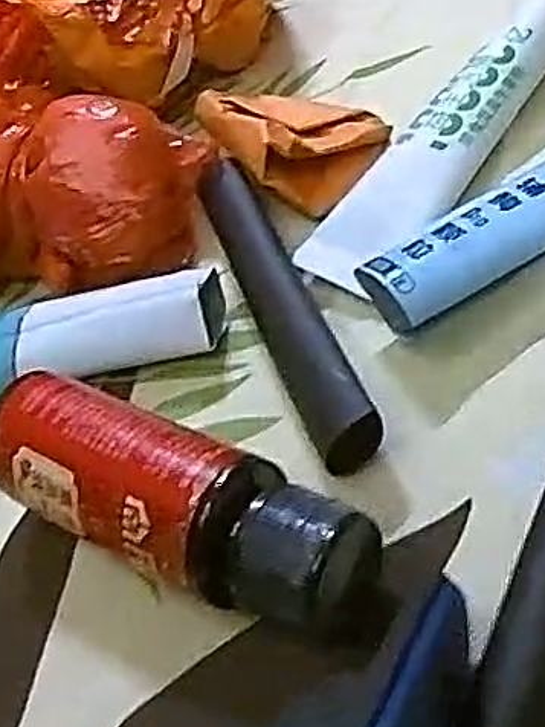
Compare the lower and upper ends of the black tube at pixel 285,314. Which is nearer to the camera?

The lower end.

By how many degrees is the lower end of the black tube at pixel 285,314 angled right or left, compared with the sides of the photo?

Right by 27°.

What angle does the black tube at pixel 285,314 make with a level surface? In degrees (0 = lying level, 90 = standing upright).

1°.

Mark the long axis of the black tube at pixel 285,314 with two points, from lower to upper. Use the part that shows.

365,464 and 211,161

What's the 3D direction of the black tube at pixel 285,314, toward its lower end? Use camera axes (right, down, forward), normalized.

[0.31, 0.63, -0.71]

